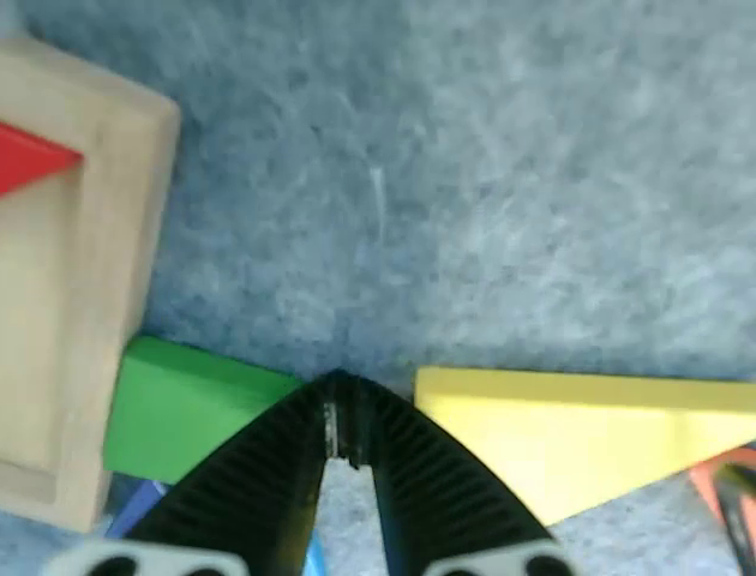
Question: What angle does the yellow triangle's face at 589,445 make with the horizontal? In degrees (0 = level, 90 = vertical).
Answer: 1 degree.

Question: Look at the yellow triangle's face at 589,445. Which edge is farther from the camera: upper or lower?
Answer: The lower edge.

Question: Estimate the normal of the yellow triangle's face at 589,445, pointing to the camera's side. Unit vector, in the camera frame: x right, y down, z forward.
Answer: (-0.10, 0.58, -0.81)

